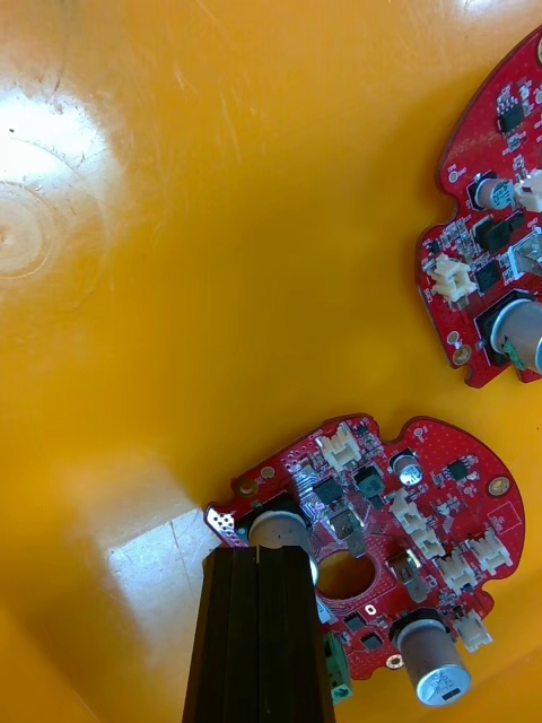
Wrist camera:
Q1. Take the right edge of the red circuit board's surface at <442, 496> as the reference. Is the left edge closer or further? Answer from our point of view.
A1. Closer

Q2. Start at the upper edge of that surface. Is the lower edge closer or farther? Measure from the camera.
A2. Farther

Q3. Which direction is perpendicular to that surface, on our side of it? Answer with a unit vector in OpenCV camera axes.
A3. [0.16, 0.26, -0.95]

